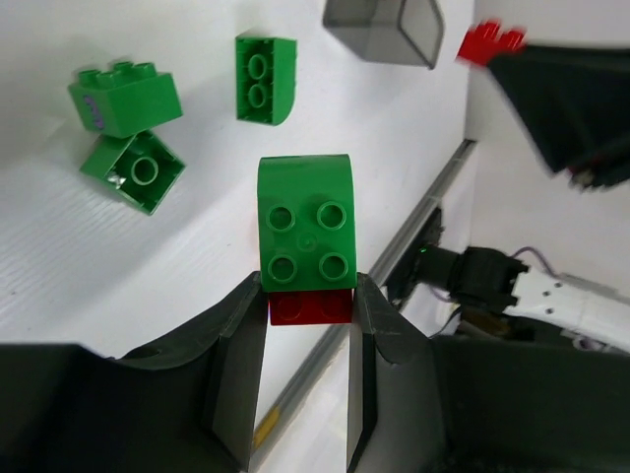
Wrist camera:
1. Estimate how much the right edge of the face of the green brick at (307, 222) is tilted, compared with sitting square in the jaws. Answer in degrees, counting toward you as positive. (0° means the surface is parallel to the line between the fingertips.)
1
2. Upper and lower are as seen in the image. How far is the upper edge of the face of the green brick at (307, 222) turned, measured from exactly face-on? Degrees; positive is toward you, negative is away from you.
-7
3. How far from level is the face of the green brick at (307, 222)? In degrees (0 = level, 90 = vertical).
61°
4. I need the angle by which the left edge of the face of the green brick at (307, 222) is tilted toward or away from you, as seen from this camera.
away by 2°
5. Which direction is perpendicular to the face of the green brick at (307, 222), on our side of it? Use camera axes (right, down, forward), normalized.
x=-0.02, y=-0.09, z=-1.00
